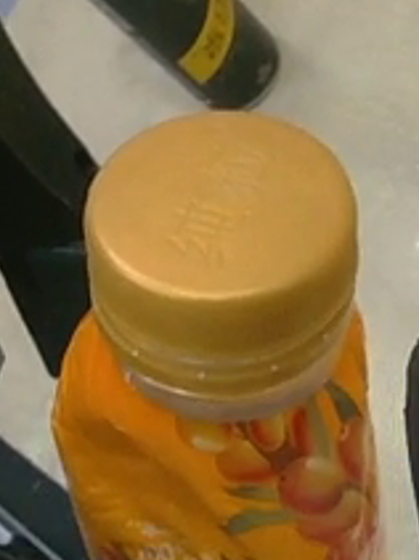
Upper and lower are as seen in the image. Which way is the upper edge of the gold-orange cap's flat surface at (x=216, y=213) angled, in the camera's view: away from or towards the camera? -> Away from the camera
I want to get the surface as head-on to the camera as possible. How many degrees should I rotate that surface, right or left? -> Turn it 3° right
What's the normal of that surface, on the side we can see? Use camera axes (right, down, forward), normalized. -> x=-0.04, y=-0.64, z=-0.77
